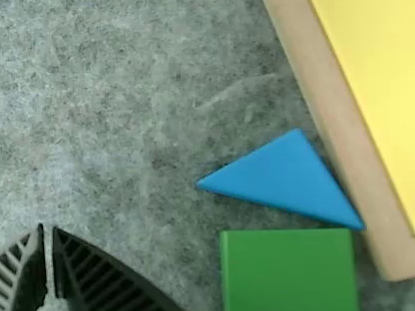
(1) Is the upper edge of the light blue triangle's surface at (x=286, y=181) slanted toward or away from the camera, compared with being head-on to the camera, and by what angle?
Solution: 6° away
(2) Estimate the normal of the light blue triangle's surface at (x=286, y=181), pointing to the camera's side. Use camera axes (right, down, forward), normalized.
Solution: [0.00, -0.16, -0.99]
